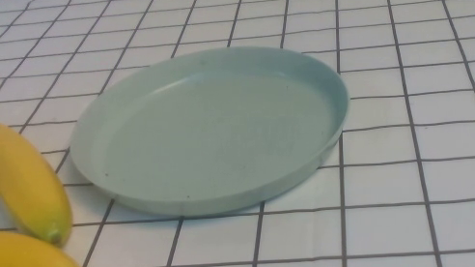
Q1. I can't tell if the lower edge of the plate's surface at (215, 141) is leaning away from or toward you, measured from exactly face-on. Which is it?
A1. Toward

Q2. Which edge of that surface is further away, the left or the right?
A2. Left

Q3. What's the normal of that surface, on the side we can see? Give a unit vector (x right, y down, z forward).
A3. [-0.19, -0.81, -0.55]

